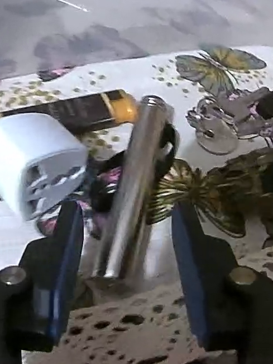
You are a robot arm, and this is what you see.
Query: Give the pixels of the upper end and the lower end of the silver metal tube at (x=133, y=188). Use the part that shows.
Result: (x=154, y=95) and (x=112, y=281)
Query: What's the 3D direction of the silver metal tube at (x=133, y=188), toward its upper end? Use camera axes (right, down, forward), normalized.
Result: x=0.17, y=-0.79, z=0.59
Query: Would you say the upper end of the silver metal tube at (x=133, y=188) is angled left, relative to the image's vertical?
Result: no
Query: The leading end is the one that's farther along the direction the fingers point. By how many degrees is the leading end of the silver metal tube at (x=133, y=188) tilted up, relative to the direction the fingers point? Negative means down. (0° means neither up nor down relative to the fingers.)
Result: 29
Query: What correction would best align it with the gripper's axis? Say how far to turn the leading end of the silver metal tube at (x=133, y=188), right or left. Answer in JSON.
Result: {"turn": "left", "degrees": 13}
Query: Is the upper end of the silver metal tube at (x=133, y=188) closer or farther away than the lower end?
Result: farther away
